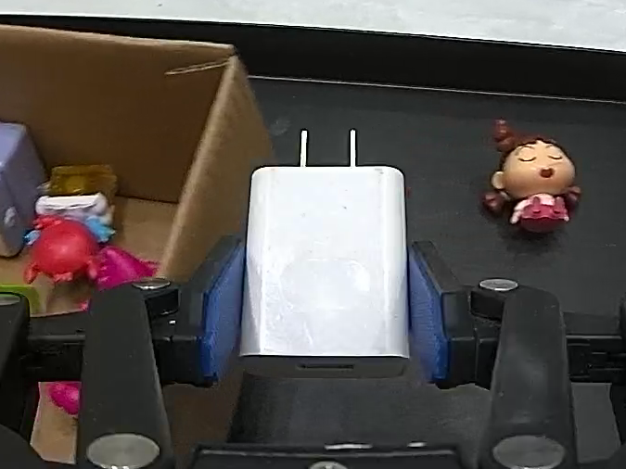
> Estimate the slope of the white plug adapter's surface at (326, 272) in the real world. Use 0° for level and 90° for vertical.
4°.
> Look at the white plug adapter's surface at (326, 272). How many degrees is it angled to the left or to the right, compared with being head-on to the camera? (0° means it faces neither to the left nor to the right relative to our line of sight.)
Left by 5°.
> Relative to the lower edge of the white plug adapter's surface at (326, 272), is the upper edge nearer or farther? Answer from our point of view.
Farther.
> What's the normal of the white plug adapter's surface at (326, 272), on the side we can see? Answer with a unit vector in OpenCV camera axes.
x=-0.09, y=-0.47, z=-0.88
